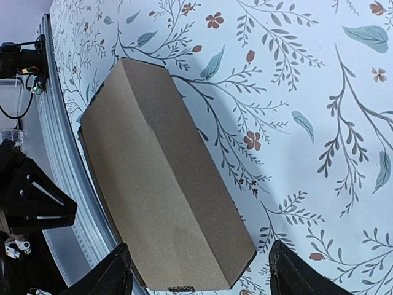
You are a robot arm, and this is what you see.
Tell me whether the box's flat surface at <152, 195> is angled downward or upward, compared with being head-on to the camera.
downward
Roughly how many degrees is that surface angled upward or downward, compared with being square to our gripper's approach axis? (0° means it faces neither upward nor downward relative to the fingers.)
upward by 19°
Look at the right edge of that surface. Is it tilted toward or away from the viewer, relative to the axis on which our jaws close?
toward the viewer
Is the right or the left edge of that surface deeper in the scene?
the left edge
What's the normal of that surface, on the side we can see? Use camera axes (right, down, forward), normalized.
[-0.54, 0.10, -0.84]
